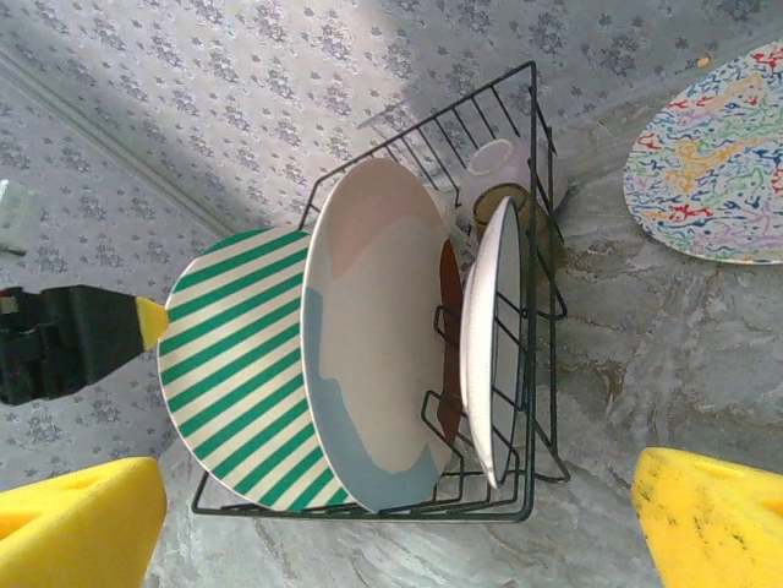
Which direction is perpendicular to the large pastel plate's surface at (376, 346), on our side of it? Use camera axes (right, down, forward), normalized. x=0.88, y=-0.06, z=-0.46
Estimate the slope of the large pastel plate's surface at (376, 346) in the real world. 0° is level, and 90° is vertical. 76 degrees
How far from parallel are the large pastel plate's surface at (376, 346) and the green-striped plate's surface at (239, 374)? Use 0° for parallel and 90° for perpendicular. 30 degrees
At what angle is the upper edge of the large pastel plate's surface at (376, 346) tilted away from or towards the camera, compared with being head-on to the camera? 1 degree away
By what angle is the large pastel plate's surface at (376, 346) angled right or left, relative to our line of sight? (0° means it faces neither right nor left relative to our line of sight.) 60 degrees right
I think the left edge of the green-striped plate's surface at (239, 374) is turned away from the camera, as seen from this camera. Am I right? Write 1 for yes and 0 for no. 0
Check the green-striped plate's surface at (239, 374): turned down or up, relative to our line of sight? up
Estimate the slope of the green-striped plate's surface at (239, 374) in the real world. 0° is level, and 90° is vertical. 75 degrees
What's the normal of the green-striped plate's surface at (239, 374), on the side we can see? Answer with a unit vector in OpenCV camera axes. x=0.57, y=-0.34, z=-0.75
